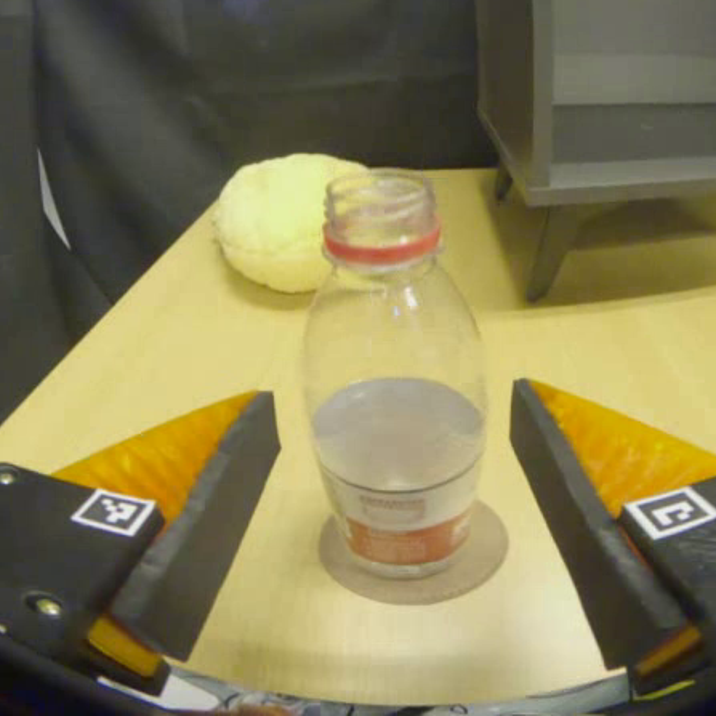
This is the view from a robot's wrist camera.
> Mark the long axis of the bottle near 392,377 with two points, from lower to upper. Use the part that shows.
406,577 and 380,170
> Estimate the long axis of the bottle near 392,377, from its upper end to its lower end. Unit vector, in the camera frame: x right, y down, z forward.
(0.06, 0.87, 0.48)
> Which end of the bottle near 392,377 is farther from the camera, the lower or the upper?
lower
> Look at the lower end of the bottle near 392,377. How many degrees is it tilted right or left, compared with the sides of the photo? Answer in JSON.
{"direction": "right", "degrees": 4}
